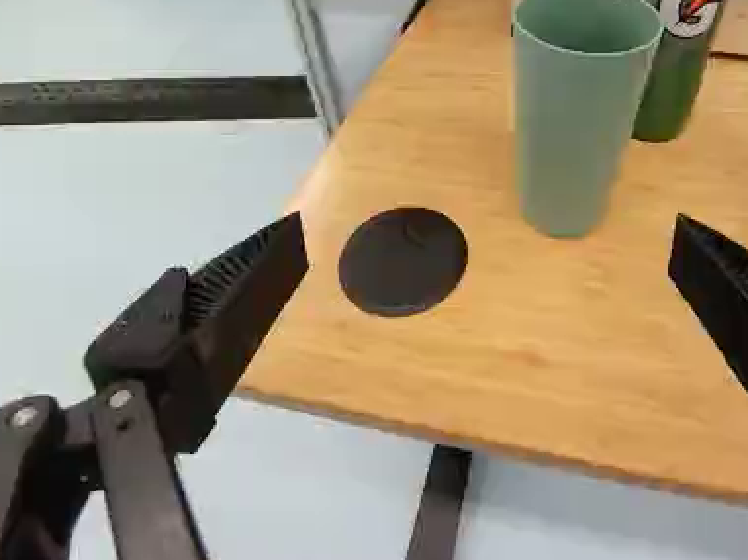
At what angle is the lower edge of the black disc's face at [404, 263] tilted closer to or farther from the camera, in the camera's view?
34 degrees closer to the camera.

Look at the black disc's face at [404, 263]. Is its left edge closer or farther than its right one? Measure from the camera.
Farther.

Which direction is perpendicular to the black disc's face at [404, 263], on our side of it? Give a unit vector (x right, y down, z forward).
[-0.20, -0.54, -0.82]

